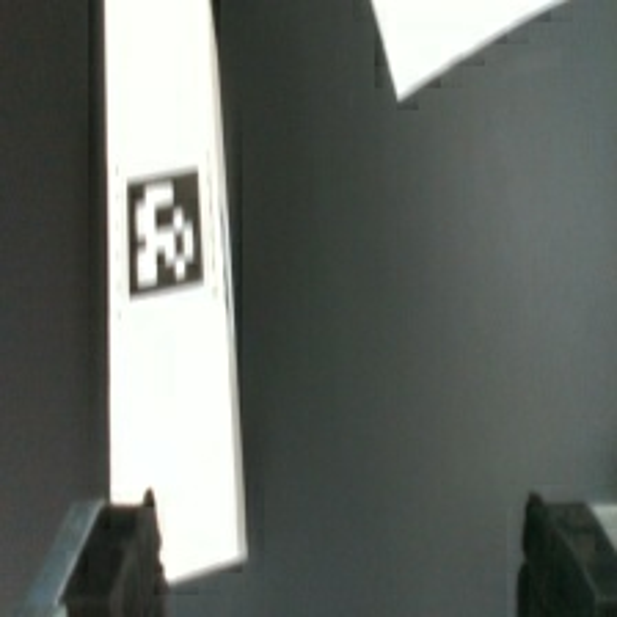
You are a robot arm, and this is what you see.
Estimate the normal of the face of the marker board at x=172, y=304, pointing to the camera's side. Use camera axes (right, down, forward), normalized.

[0.06, -0.31, -0.95]

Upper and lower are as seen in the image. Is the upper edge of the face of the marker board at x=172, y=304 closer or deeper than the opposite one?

deeper

